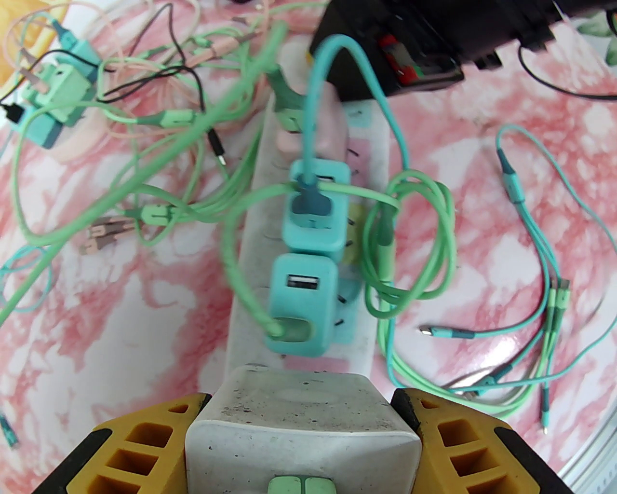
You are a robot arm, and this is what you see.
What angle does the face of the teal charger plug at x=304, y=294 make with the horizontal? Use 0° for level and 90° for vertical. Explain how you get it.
Normal (right, down, forward): (-0.05, -0.18, -0.98)
Up: (-0.05, -0.20, -0.98)
Result: 1 degree
